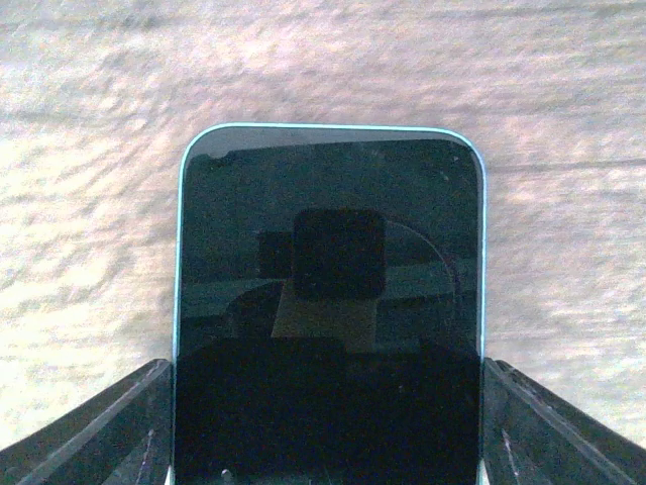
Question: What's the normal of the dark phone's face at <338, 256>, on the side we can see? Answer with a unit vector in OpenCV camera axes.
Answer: [0.03, -0.04, -1.00]

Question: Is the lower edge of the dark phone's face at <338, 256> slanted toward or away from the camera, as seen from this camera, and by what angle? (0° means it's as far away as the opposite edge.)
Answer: toward the camera by 1°

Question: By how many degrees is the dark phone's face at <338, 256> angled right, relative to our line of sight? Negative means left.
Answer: 4

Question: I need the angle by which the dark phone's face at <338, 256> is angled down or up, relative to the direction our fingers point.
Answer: up by 28°

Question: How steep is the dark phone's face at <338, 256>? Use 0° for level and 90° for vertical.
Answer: 3°

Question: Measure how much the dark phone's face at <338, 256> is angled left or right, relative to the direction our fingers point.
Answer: right by 2°

